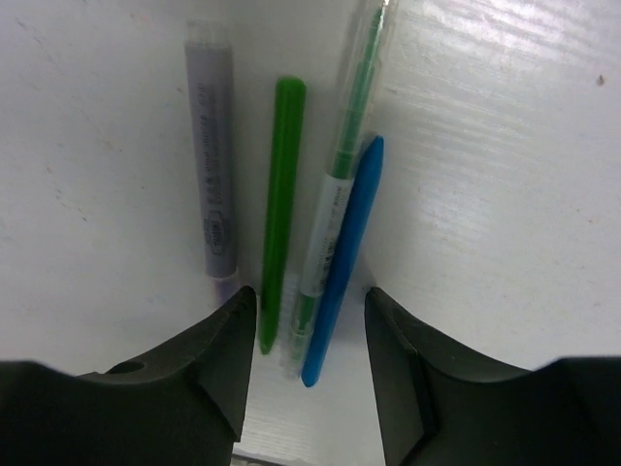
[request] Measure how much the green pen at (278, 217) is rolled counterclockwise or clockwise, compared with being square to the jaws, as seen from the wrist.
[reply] 8° CW.
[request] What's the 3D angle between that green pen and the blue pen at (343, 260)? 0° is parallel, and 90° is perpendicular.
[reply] 3°.
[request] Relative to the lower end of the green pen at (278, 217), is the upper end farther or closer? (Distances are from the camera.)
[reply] Closer.
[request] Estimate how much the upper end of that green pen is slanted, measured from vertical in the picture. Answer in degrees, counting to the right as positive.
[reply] 5
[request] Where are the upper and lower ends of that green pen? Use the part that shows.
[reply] (291, 76) and (266, 354)
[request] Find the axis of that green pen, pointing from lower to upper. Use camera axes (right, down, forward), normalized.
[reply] x=0.12, y=-0.83, z=-0.55
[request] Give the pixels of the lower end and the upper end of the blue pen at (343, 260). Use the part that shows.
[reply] (307, 387) and (379, 136)
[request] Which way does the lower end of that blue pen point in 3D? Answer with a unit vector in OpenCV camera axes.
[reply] x=-0.18, y=0.83, z=0.53
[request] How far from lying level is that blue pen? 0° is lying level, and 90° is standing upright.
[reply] 1°.
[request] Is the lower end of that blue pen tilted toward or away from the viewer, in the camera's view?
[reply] Away.
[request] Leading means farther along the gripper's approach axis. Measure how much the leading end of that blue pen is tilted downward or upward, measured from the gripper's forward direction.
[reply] 75° up.
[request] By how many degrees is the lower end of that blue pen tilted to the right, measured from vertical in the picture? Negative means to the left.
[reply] -16
